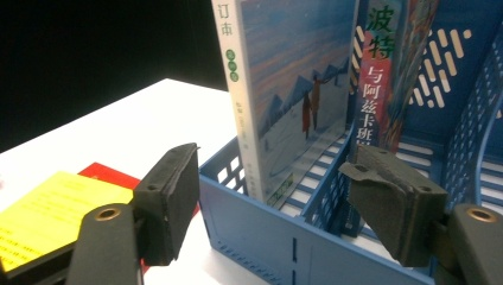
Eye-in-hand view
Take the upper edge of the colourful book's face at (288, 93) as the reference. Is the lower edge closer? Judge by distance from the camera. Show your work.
Normal (right, down, forward): x=0.78, y=0.25, z=-0.57
Result: No.
